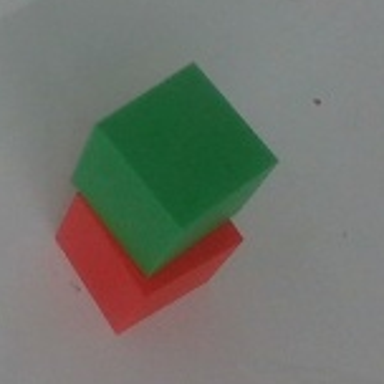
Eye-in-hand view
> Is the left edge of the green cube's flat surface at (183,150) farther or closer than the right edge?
Closer.
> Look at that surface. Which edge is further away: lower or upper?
Upper.
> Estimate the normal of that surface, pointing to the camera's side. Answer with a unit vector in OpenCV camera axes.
x=0.22, y=-0.42, z=-0.88
